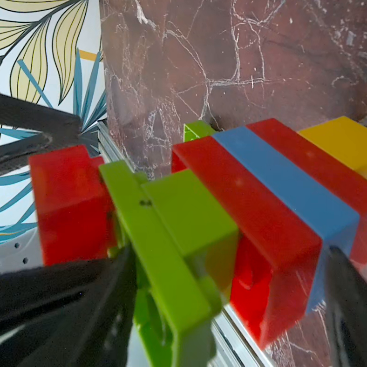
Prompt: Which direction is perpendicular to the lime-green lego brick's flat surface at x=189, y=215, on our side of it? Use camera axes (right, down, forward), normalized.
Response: (0.02, -0.77, -0.64)

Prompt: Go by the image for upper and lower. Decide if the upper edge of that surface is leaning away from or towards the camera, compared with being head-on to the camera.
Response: away

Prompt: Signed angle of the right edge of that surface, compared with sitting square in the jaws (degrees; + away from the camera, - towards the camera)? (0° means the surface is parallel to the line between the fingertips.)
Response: 5

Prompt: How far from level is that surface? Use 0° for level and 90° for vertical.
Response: 89 degrees

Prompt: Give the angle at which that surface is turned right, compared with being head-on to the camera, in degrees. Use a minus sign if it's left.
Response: 2

